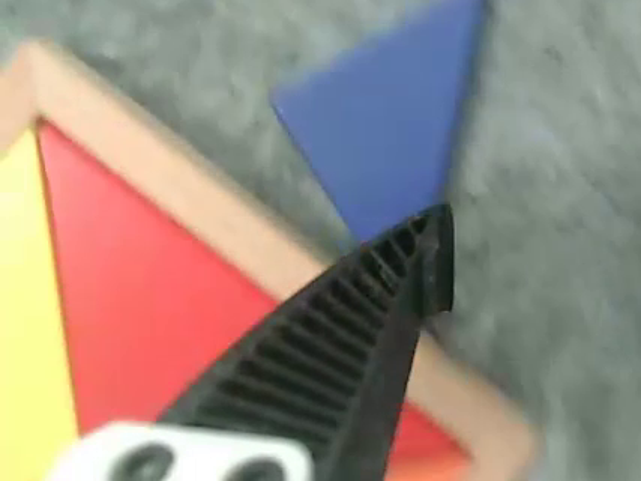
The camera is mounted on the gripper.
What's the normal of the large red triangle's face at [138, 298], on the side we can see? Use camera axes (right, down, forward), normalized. x=-0.15, y=0.23, z=-0.96
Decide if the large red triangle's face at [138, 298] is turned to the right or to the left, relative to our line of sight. To the left.
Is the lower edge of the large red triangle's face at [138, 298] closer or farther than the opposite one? Farther.
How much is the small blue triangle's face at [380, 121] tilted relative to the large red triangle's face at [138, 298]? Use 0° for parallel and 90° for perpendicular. 6 deg.
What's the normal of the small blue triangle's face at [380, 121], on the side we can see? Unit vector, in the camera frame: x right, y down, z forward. x=-0.06, y=0.17, z=-0.98
